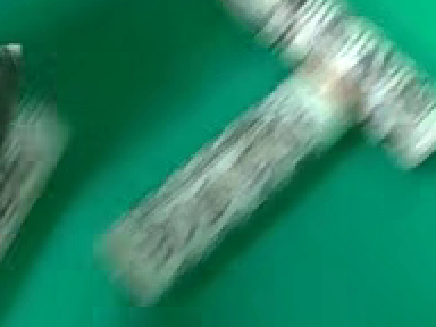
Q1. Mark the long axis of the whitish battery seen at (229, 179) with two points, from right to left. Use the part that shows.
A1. (339, 85) and (116, 276)

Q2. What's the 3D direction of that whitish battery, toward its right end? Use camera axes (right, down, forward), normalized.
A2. [0.75, -0.63, 0.19]

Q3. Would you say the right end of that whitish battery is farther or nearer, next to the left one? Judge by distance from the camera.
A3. farther

